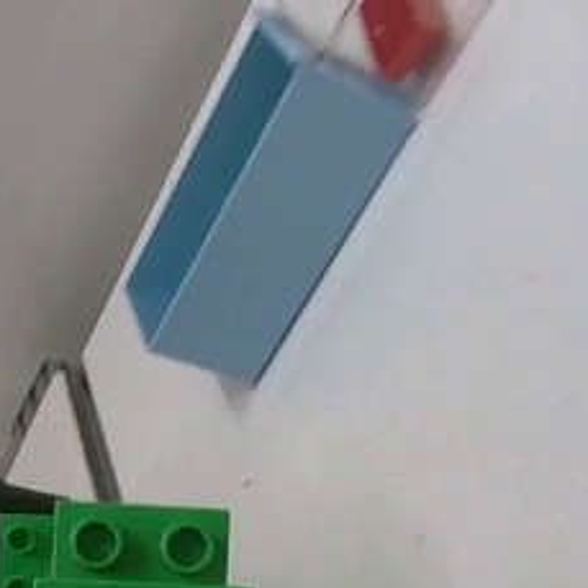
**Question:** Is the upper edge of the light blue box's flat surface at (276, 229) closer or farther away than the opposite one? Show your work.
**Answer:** Normal (right, down, forward): (0.32, 0.50, -0.81)
Result: Closer.

